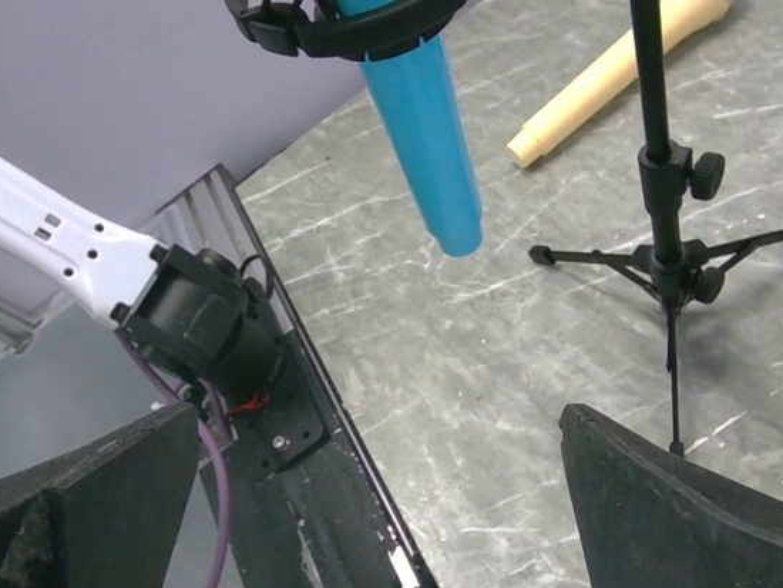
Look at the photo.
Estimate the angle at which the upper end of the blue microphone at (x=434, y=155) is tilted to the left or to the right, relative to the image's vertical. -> To the left by 18°
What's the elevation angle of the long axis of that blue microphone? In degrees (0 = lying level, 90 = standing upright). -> 83°
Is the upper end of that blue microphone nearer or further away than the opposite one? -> Nearer
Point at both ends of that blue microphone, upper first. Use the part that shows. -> (x=399, y=47) and (x=466, y=255)
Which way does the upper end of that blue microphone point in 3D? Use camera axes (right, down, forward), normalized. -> (-0.28, -0.51, -0.81)
